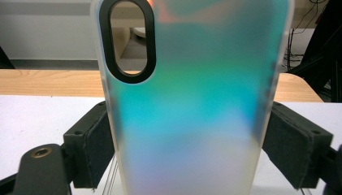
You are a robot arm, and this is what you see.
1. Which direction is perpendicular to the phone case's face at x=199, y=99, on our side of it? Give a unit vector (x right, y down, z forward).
x=0.03, y=0.43, z=-0.90
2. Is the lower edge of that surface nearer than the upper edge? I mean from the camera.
no
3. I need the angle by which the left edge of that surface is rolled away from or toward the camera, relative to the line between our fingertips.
toward by 2°
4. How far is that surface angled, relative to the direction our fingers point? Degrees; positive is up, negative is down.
-7
